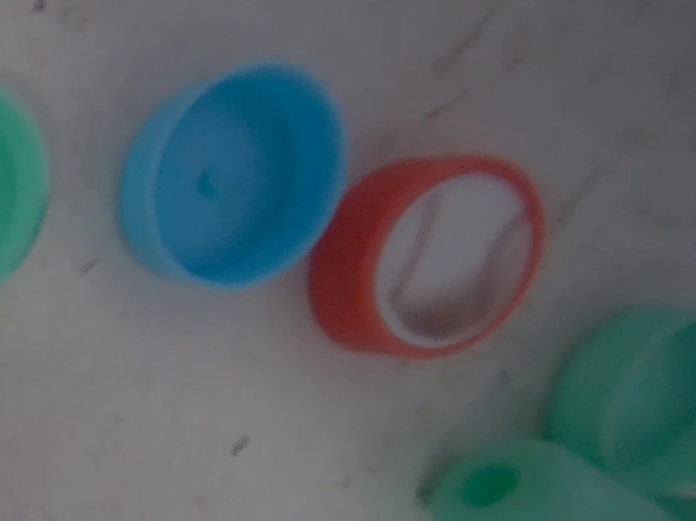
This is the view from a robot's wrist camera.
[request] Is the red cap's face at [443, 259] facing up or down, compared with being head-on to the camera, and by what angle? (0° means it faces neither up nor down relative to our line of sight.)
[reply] Down by 9°
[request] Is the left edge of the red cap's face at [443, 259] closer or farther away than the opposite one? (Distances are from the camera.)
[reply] Closer
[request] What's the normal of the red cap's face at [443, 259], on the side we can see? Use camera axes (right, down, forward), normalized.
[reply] [0.69, 0.09, -0.71]
